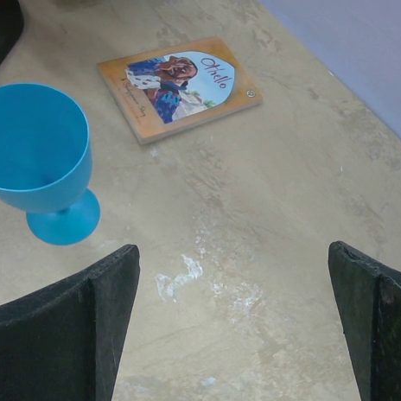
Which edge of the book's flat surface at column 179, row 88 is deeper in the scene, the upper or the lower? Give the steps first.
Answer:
Normal (right, down, forward): (0.21, -0.40, -0.89)
Result: Upper.
